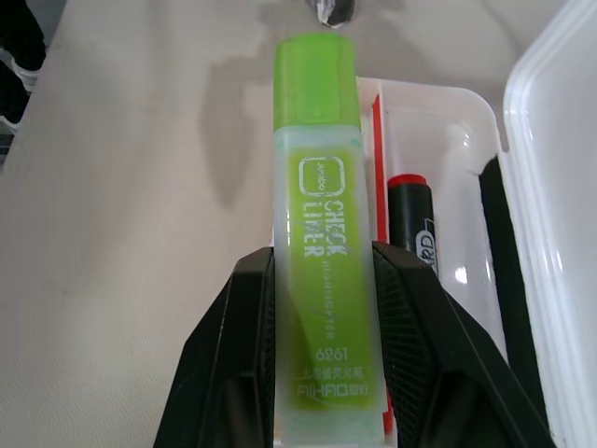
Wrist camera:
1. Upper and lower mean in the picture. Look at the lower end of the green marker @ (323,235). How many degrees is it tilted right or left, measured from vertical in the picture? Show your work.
Ends: lower (338,445); upper (308,34)
Result: Right by 4 deg.
